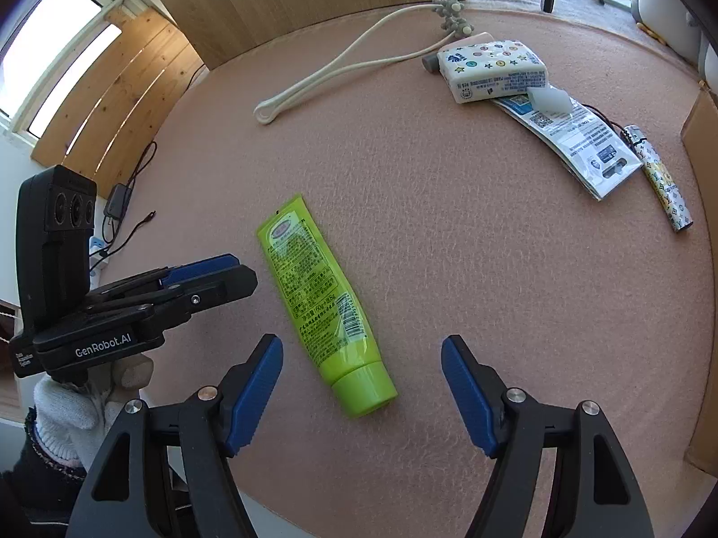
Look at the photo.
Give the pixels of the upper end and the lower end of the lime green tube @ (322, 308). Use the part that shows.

(277, 203) and (372, 411)

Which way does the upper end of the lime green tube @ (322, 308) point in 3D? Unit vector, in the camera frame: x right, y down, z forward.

[-0.43, -0.74, 0.52]

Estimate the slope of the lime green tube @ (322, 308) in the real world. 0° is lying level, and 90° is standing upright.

6°

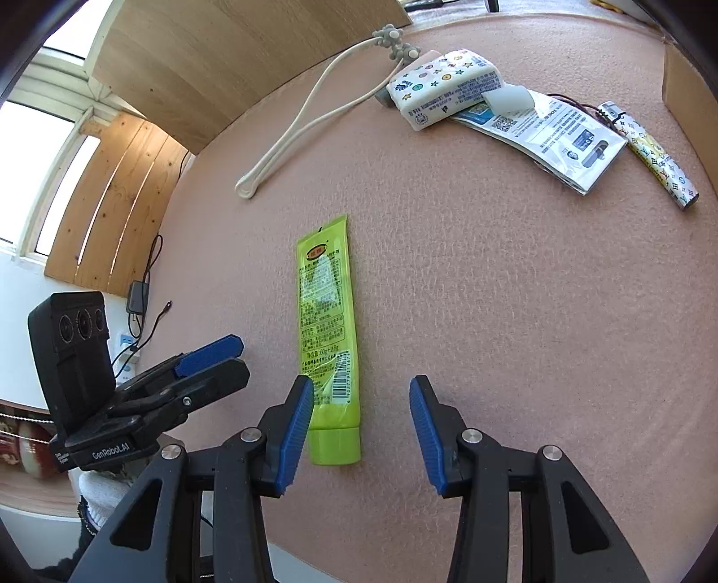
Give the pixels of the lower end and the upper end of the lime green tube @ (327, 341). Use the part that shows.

(342, 464) and (317, 216)

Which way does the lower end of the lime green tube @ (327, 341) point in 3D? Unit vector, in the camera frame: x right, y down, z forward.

[0.14, 0.86, -0.50]

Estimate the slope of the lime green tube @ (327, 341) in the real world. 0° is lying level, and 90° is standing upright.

6°

